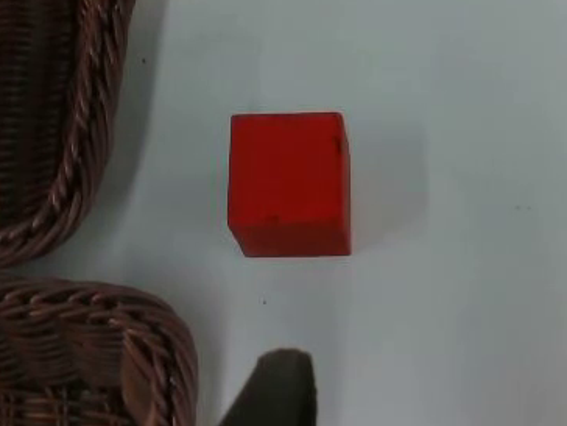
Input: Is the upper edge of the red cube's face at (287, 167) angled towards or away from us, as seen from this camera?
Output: away from us
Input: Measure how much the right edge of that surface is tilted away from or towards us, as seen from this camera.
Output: towards us by 8°
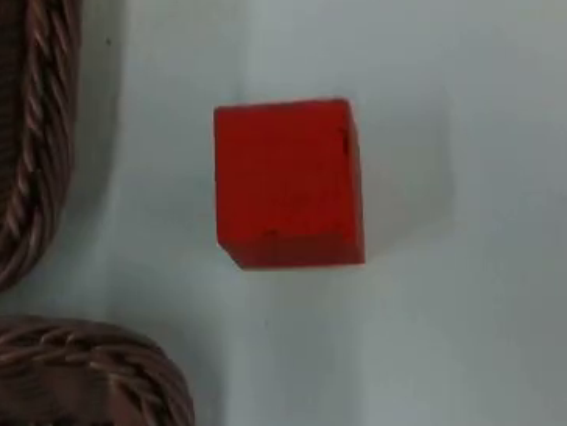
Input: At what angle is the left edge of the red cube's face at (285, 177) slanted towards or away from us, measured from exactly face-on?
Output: away from us by 8°
